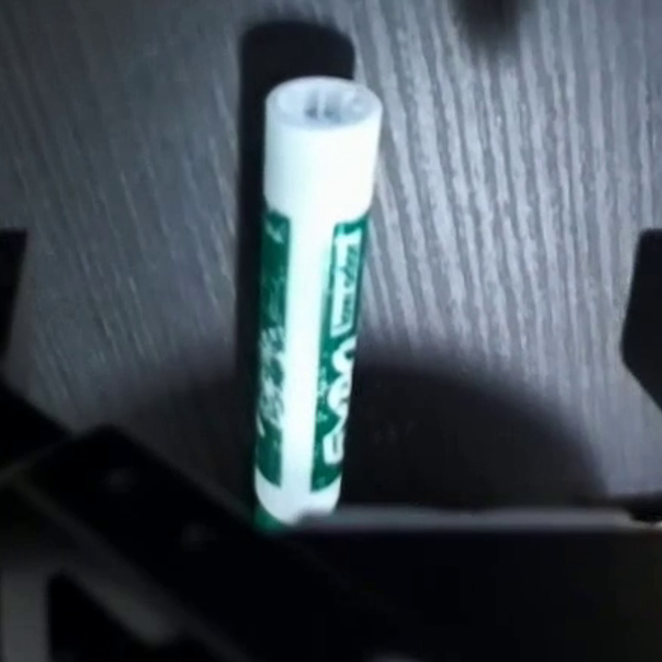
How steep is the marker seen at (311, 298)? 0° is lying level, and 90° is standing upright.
1 degree.

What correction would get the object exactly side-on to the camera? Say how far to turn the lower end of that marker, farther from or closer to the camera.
Turn it closer to the camera by 41 degrees.

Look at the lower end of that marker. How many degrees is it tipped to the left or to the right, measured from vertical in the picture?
Left by 4 degrees.

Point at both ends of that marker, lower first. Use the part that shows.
(294, 530) and (327, 78)

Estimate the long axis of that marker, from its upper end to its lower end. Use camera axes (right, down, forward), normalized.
(-0.08, 0.76, 0.65)

